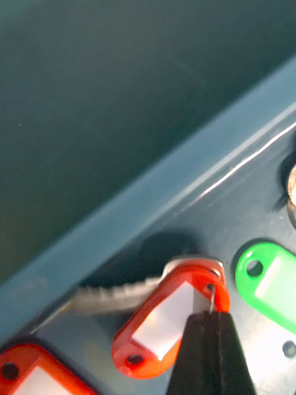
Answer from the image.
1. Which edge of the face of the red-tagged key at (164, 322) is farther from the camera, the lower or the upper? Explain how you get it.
Normal (right, down, forward): (-0.20, 0.22, -0.96)
Result: lower
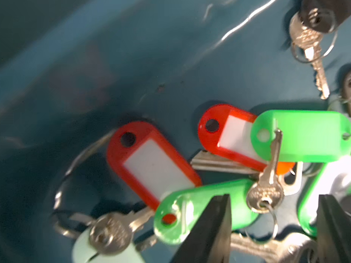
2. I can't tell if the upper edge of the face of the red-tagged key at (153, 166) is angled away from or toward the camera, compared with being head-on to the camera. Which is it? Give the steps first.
Normal (right, down, forward): (-0.19, 0.33, -0.93)
Result: toward
